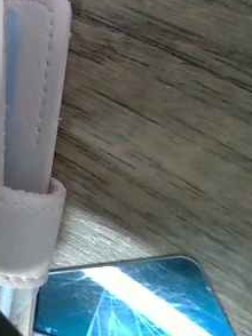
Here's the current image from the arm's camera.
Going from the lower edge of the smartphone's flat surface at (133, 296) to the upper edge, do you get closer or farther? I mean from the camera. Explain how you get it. Normal (right, down, forward): [-0.12, 0.33, -0.94]
Result: Closer.
